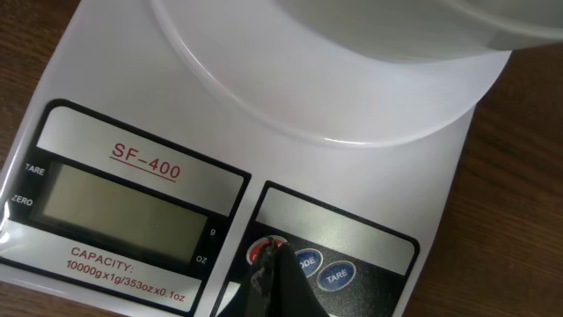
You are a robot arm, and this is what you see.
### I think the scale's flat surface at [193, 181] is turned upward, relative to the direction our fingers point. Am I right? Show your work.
Normal (right, down, forward): x=0.16, y=0.05, z=-0.99
Fingers: x=0.00, y=-0.44, z=0.90
Result: yep

